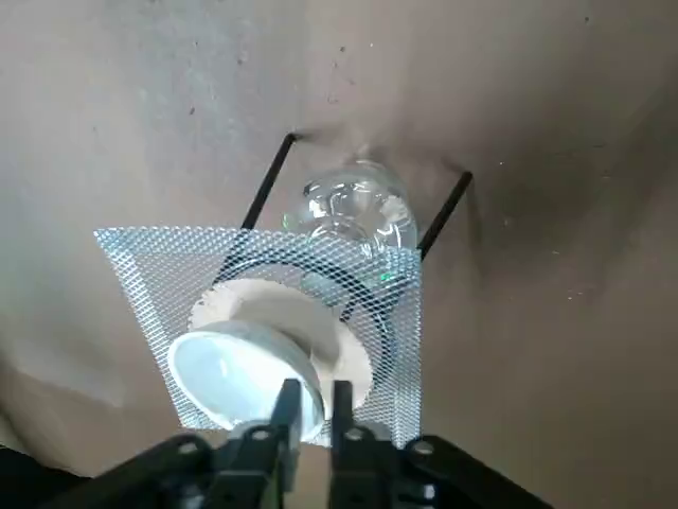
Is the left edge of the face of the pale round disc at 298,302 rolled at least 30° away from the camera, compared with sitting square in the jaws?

No

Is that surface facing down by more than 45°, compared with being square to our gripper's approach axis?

No

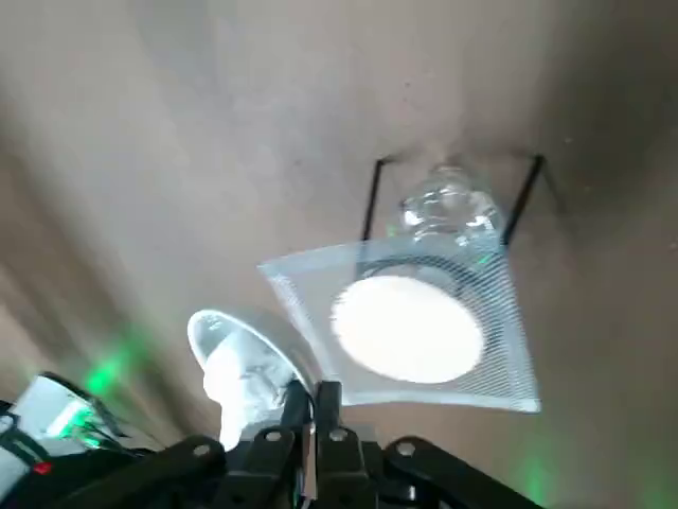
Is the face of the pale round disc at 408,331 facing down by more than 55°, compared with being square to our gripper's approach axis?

No

